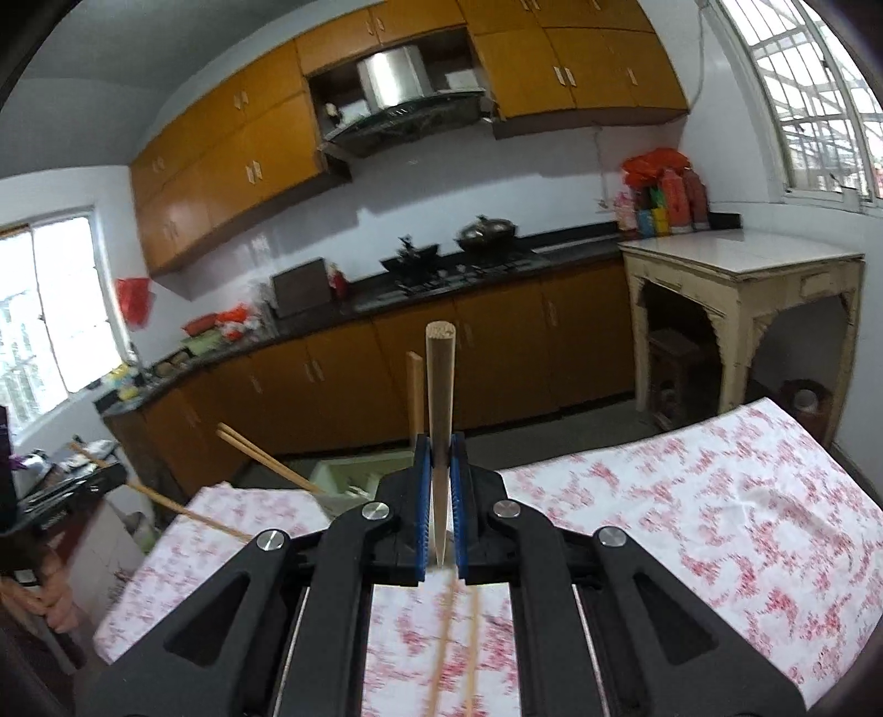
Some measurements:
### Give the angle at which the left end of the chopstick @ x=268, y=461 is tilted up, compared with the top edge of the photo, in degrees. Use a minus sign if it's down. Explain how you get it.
Ends: left x=217, y=426; right x=322, y=494
Result: 33

